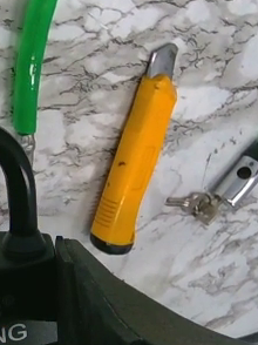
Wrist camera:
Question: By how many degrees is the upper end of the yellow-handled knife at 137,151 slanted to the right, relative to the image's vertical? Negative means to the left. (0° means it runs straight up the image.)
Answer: 18

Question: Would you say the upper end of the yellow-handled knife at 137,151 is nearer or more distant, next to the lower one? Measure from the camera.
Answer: Nearer.

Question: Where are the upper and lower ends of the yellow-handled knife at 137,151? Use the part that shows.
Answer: 173,44 and 104,251

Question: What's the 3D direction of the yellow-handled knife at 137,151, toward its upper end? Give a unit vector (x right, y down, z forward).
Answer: (0.29, -0.92, -0.26)

